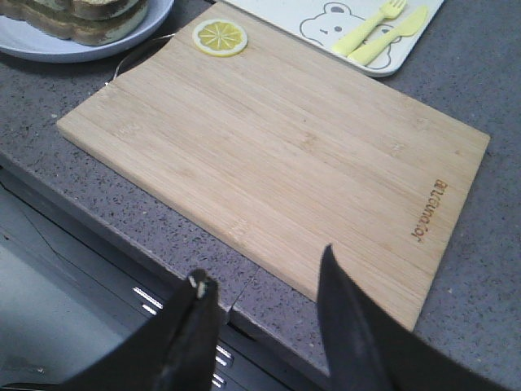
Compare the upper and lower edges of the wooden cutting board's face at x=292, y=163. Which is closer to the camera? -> lower
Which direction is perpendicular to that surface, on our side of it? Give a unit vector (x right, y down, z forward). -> x=0.11, y=-0.52, z=-0.85
